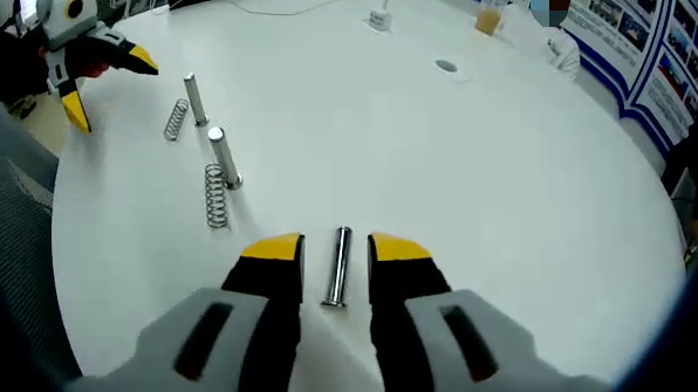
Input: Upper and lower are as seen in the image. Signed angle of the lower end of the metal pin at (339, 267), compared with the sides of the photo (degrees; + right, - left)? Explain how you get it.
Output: Ends: lower (334, 307); upper (345, 226)
Result: -8
